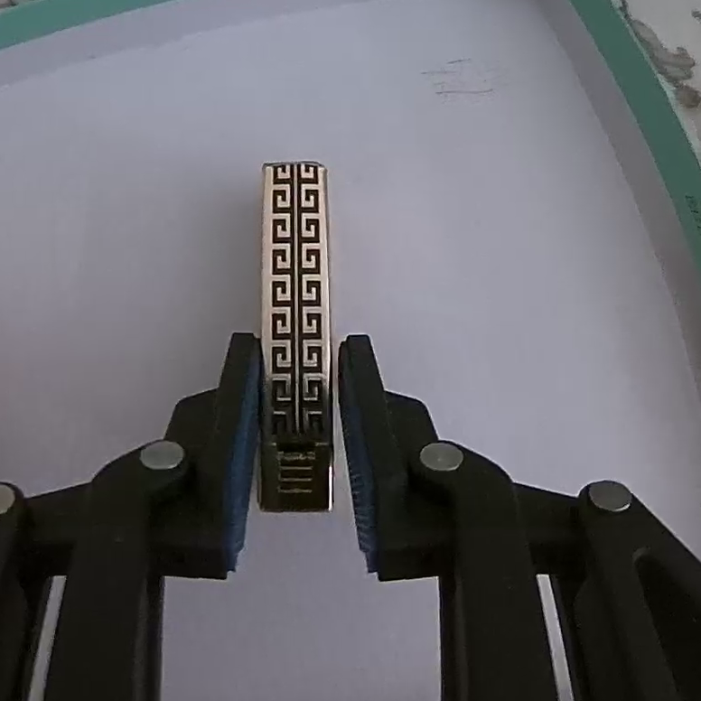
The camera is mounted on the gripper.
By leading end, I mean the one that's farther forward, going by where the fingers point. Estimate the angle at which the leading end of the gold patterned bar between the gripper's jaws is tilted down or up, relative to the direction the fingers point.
54° up
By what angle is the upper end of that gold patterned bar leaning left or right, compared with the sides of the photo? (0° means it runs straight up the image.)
1° left
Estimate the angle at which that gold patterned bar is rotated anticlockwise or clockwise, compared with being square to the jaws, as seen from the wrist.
2° anticlockwise
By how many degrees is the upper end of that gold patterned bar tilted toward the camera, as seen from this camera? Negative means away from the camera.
-8
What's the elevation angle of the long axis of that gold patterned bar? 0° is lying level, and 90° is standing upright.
2°
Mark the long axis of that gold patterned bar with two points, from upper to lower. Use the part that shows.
(x=291, y=162) and (x=299, y=511)
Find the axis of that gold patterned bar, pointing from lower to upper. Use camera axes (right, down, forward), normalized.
x=-0.04, y=-0.99, z=0.10
